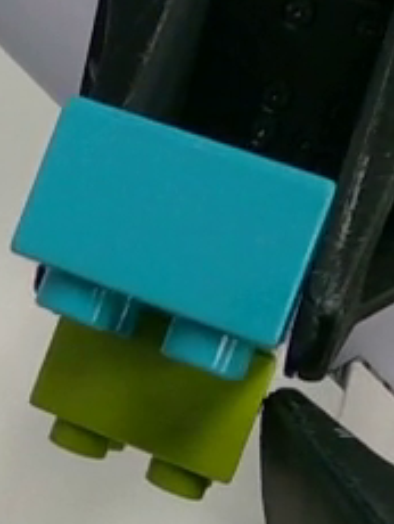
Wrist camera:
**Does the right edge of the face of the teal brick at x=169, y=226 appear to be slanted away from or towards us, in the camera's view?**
Towards us.

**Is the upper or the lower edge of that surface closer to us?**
The lower edge.

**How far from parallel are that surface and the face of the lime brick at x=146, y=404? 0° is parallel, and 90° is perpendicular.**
20 degrees.

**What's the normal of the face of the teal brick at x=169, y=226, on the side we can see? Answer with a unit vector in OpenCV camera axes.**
x=-0.11, y=-0.15, z=-0.98

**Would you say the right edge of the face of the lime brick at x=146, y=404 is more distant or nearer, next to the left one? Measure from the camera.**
Nearer.

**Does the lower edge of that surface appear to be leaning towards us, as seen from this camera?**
No.

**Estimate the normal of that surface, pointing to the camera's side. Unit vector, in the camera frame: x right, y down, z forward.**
x=-0.17, y=0.20, z=-0.97

